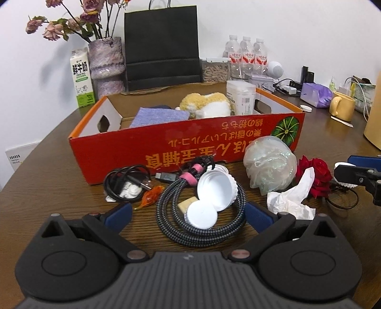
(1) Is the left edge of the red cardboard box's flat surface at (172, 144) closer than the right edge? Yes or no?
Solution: Yes.
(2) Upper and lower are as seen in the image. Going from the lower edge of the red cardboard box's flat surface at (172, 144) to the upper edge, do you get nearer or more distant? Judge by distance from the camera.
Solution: Nearer.
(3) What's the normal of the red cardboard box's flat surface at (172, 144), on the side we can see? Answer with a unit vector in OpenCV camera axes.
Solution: (0.23, 0.57, -0.79)
